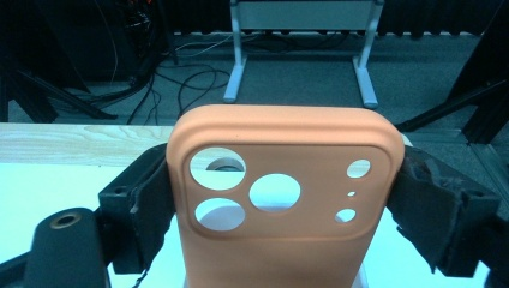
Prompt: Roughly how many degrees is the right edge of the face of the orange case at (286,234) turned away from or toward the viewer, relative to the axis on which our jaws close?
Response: Away from the viewer by 1°.

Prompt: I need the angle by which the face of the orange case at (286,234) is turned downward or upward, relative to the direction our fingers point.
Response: Downward by 8°.

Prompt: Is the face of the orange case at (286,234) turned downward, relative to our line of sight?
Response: Yes.

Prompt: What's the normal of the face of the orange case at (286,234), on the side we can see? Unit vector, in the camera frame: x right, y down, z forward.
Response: (0.02, 0.45, -0.89)

